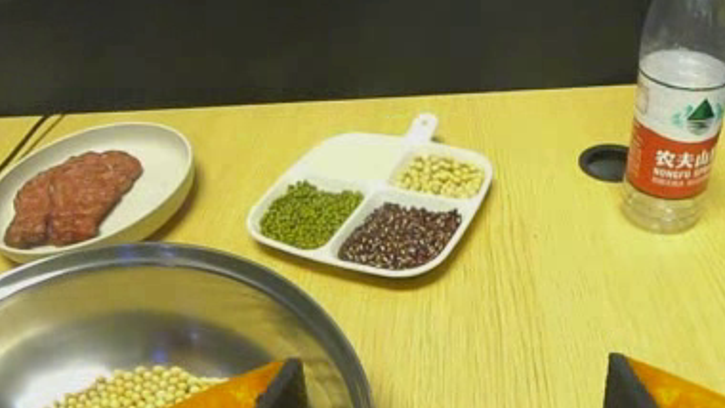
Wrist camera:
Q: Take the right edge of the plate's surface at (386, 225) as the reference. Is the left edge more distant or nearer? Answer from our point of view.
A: more distant
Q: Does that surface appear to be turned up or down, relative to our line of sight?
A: up
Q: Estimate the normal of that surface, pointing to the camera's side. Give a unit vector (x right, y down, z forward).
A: [-0.19, -0.74, -0.64]
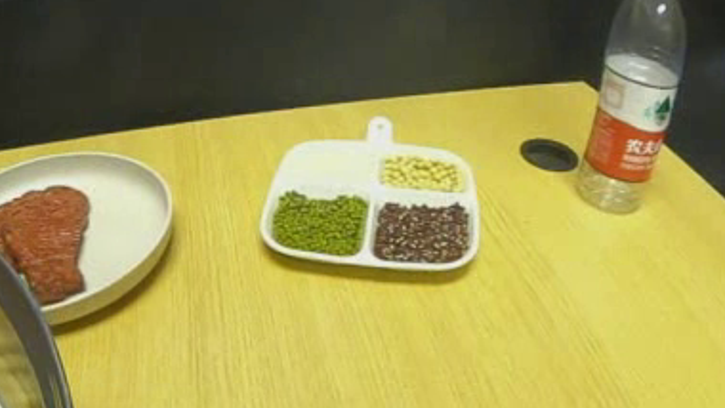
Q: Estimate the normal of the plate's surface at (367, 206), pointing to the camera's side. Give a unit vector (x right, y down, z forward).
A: [0.01, -0.77, -0.64]
